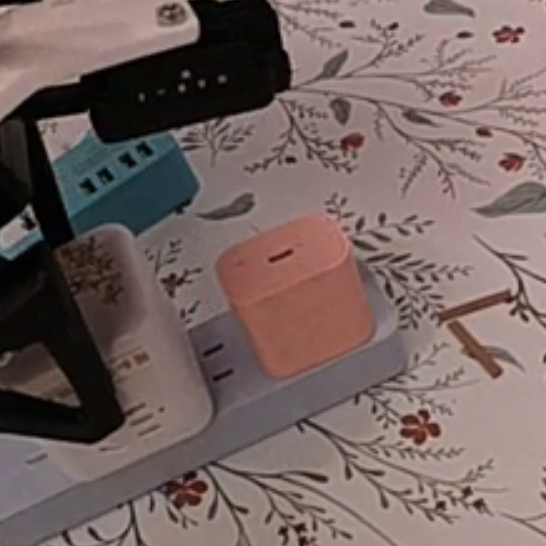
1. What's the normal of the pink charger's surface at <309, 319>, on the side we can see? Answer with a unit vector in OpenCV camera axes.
[0.29, 0.57, -0.77]
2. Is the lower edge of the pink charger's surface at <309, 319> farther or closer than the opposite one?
farther
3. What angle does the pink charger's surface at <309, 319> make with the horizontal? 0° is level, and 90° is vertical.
84 degrees
